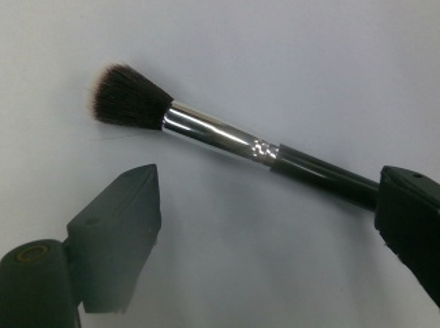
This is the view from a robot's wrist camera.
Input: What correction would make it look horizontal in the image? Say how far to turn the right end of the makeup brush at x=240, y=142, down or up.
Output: Turn it up by 22°
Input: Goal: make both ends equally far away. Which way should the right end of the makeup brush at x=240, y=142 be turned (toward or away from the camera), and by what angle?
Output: 0°
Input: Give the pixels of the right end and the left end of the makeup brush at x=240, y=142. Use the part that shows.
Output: x=378, y=198 and x=97, y=86
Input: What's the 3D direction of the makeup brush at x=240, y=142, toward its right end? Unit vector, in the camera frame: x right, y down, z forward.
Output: (0.93, 0.37, -0.04)
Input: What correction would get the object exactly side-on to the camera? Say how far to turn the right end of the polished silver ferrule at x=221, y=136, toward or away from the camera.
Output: Turn it away from the camera by 5°
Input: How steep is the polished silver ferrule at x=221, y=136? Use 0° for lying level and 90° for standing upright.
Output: 2°
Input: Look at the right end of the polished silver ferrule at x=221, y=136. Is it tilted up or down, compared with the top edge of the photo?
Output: Down
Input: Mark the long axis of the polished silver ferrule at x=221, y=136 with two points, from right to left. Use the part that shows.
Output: x=275, y=158 and x=165, y=113
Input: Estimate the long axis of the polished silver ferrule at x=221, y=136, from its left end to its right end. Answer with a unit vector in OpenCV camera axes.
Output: (0.92, 0.38, -0.06)
